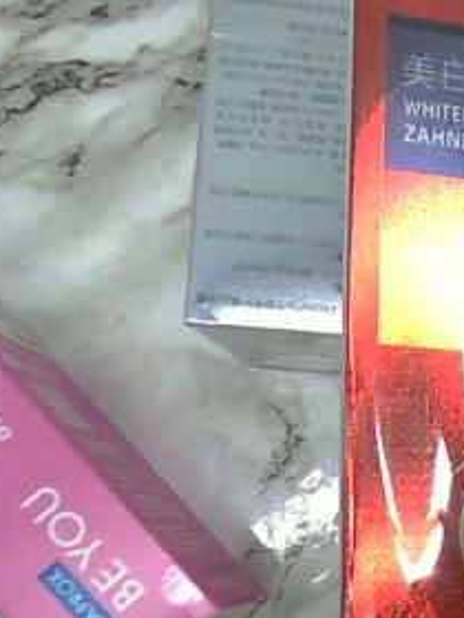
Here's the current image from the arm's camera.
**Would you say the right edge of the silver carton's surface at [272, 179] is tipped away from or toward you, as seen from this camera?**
toward me

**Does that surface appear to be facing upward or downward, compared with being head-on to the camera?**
upward

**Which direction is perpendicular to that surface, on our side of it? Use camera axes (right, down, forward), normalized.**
[-0.29, -0.25, -0.93]

